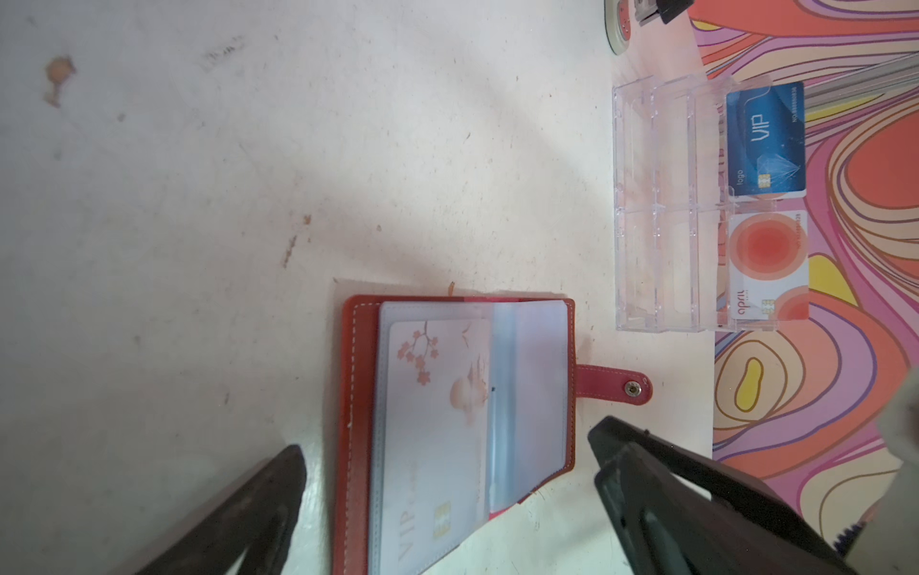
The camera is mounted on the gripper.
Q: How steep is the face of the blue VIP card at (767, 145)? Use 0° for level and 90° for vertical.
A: 59°
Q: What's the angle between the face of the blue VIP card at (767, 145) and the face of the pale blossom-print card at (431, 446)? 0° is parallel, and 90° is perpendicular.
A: 59°
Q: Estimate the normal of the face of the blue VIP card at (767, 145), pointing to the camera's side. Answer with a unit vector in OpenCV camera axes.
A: x=-0.27, y=0.07, z=-0.96
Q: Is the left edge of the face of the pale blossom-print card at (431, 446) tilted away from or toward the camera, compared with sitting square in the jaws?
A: toward the camera
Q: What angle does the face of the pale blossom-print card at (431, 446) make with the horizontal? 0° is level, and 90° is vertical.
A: 2°
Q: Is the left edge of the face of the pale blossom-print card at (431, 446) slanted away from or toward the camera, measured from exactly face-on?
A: toward the camera
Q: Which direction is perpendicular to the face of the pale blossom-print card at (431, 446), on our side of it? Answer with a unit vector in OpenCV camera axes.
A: x=0.69, y=0.02, z=-0.72
